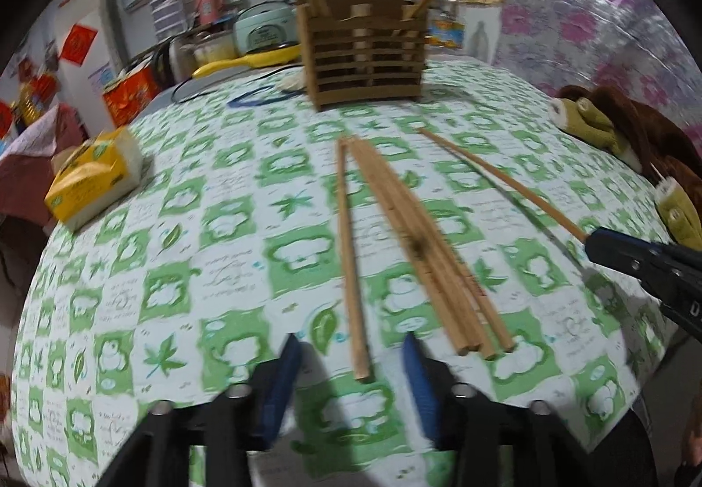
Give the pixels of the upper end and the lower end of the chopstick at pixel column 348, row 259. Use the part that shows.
column 336, row 138 and column 361, row 379

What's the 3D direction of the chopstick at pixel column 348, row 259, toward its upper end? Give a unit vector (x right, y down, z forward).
[-0.09, -0.76, 0.64]

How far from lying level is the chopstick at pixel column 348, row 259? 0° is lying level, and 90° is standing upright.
1 degree.

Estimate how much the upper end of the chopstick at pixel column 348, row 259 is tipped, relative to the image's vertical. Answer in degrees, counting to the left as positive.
6

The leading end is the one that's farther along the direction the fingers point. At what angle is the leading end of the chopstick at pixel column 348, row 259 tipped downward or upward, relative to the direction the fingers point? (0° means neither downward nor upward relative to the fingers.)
41 degrees up.

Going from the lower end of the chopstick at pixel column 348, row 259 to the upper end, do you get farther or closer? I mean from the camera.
Farther.

